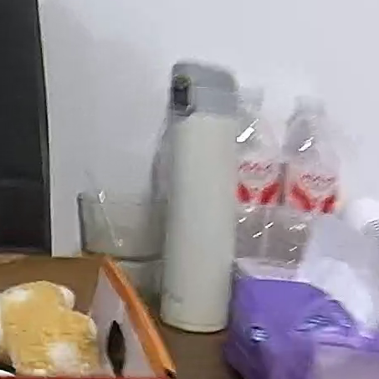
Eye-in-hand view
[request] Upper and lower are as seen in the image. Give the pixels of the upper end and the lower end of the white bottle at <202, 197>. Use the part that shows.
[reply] <201, 63> and <193, 331>
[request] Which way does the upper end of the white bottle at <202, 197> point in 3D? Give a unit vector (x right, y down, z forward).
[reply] x=0.06, y=-0.99, z=-0.13
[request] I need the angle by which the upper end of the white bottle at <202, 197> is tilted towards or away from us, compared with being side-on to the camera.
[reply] 9 degrees towards
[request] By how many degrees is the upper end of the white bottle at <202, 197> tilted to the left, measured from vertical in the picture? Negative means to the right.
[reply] -2
